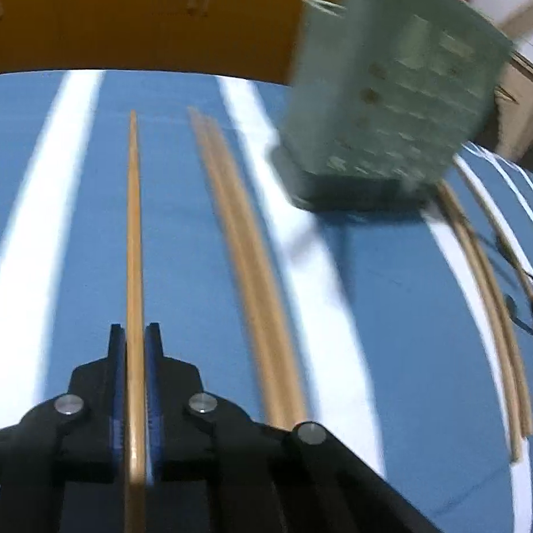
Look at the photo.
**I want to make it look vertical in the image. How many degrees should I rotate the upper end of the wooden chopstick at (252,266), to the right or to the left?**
turn it to the right by 16 deg

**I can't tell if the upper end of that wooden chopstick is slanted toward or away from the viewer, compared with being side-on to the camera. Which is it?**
away from the viewer

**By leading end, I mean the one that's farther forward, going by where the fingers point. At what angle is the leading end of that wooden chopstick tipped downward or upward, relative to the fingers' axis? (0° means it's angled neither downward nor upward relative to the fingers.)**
upward by 35 deg

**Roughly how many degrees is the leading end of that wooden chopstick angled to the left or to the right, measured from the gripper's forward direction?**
to the left by 2 deg

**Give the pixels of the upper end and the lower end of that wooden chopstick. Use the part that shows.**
(197,107) and (289,429)

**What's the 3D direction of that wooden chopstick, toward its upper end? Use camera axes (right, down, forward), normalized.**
x=-0.26, y=-0.80, z=0.54

